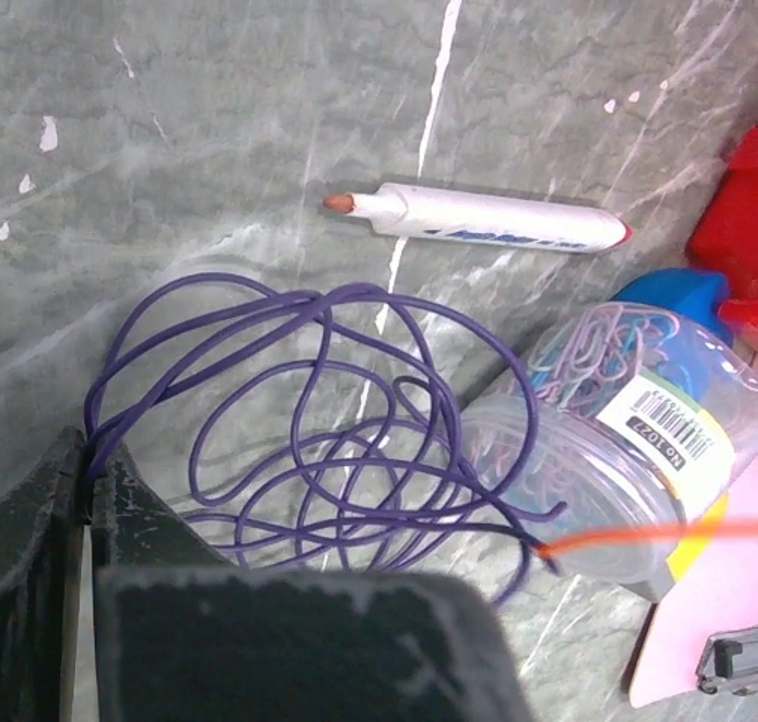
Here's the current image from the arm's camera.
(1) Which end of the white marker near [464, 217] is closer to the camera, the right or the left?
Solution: Left.
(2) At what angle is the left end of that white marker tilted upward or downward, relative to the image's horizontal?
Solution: 6 deg up.
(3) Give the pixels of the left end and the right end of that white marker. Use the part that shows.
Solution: [324, 202] and [631, 236]
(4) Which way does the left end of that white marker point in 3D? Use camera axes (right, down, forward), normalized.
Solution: (-0.72, 0.00, -0.69)
